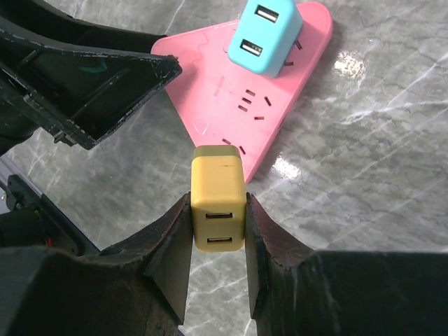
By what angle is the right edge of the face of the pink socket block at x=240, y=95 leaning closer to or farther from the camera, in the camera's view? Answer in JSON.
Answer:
{"direction": "closer", "degrees": 17}
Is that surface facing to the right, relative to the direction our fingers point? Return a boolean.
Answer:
false
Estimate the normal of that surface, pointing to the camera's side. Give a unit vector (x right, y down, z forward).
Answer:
[-0.34, 0.28, -0.90]
